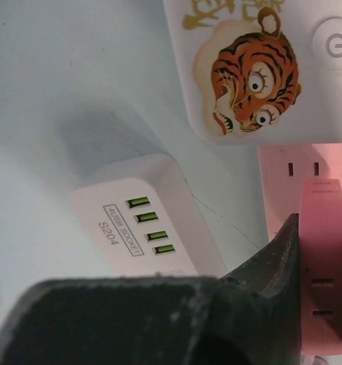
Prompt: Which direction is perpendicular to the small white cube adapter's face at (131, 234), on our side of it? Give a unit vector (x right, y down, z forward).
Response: x=-0.36, y=0.46, z=-0.81

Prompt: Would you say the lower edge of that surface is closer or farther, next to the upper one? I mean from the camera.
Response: farther

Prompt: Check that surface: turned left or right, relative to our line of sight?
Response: left

